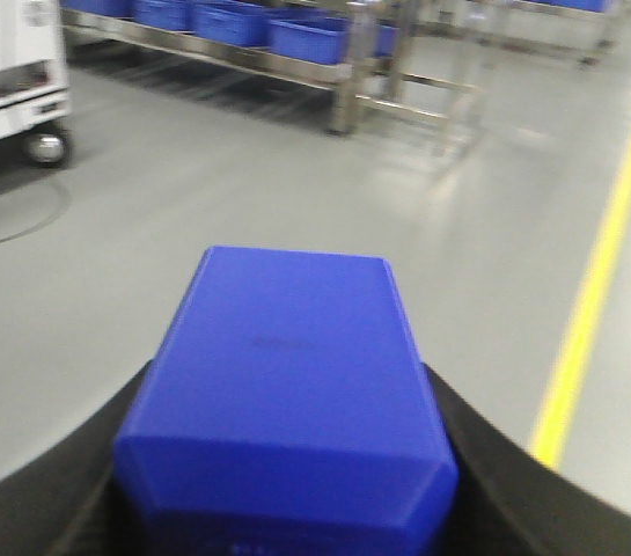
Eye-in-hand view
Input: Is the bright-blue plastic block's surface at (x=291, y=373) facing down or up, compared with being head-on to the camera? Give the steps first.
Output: Normal (right, down, forward): [0.07, -0.87, -0.48]
Result: Up
